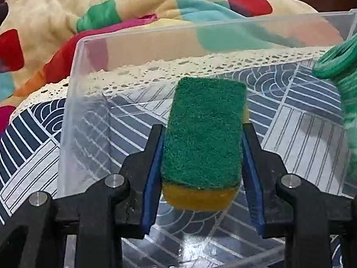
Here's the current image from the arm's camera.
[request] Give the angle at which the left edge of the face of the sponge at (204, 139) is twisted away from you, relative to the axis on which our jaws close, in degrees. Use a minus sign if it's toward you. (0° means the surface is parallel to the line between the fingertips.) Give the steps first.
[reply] Normal (right, down, forward): x=-0.02, y=-0.54, z=-0.84
Line between the fingertips: x=1.00, y=0.02, z=-0.08
Result: -3
